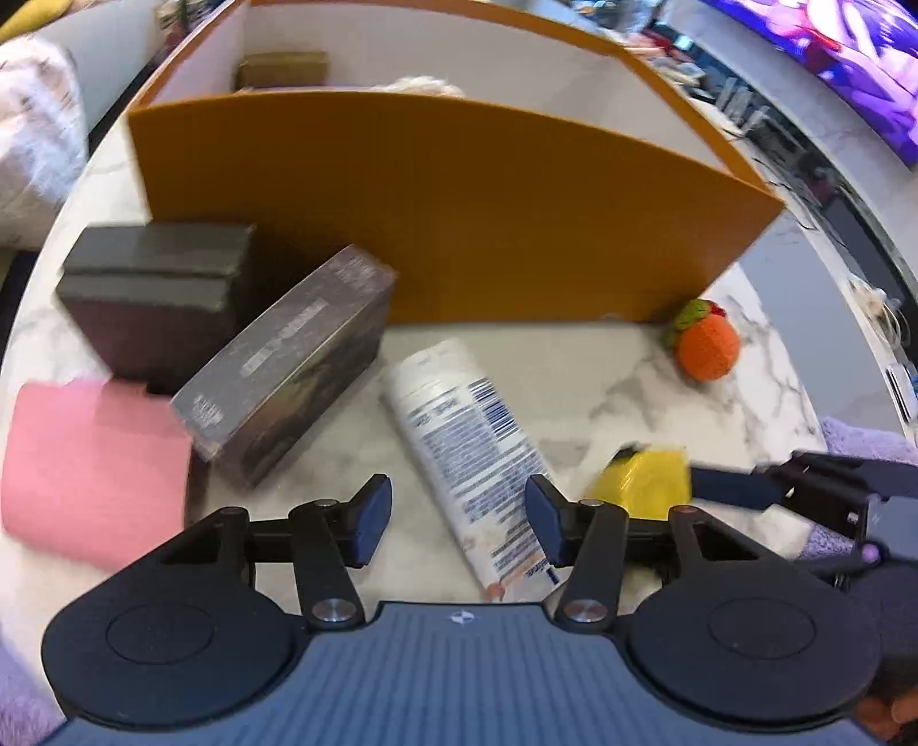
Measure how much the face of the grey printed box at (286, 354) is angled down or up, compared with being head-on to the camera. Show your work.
Normal (right, down, forward): [0.33, -0.42, -0.85]
Result: 27 degrees up

